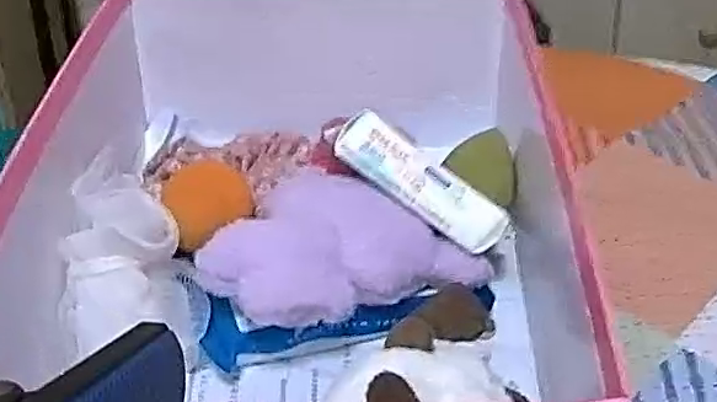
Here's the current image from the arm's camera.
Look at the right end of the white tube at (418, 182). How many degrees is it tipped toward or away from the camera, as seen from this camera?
5° toward the camera
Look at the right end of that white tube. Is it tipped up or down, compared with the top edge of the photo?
down
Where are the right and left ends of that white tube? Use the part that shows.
(505, 246) and (332, 118)
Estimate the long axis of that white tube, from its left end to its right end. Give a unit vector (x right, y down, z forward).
[0.79, 0.60, -0.13]
